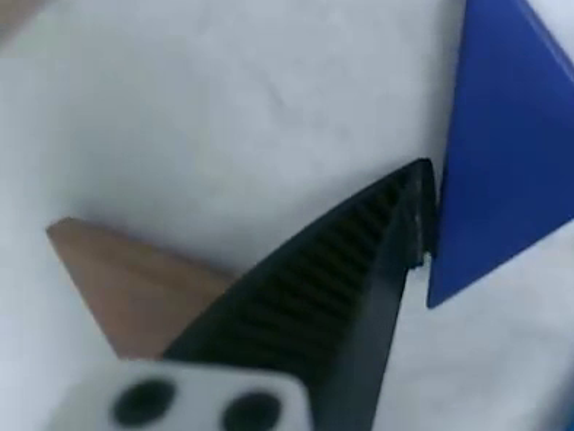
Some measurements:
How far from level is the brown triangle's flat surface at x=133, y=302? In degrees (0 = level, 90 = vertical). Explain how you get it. Normal (right, down, forward): [-0.38, 0.37, -0.85]
Up: [-0.38, 0.41, -0.83]
Result: 3°
